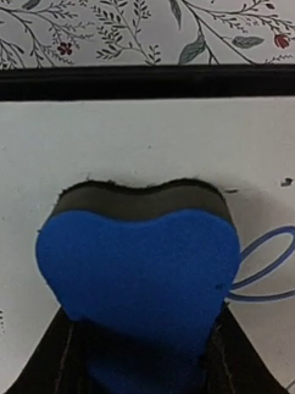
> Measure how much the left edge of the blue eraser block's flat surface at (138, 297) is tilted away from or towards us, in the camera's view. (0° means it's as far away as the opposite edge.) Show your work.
Normal (right, down, forward): (-0.05, 0.38, -0.92)
Result: 5° away from us
